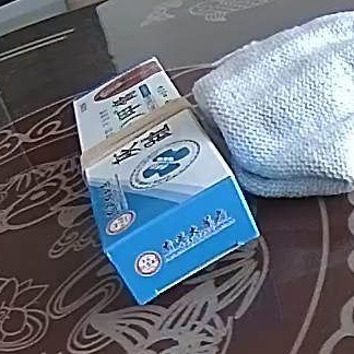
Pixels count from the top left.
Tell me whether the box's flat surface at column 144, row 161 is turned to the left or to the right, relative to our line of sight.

to the left

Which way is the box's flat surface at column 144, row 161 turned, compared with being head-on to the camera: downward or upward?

upward

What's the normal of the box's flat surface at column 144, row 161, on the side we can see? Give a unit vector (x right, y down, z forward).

(-0.41, -0.79, -0.45)

